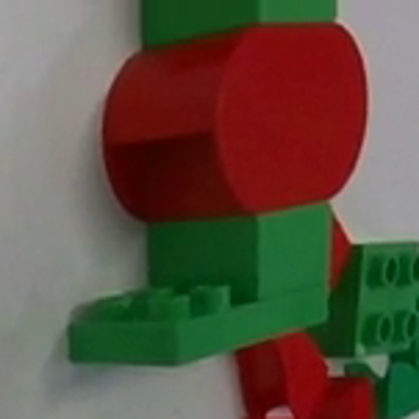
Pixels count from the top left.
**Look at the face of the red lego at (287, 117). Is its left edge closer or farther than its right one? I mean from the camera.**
closer

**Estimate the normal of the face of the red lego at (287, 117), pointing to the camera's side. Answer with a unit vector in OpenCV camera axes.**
[0.82, -0.02, -0.57]

